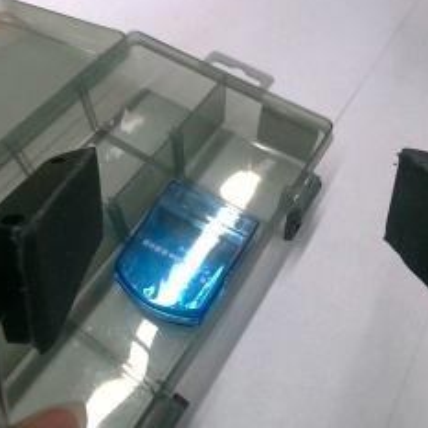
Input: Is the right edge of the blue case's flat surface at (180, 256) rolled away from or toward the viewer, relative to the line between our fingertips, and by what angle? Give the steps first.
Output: Normal (right, down, forward): [0.00, -0.57, -0.82]
Line between the fingertips: [1.00, 0.00, -0.02]
Result: Away by 1°.
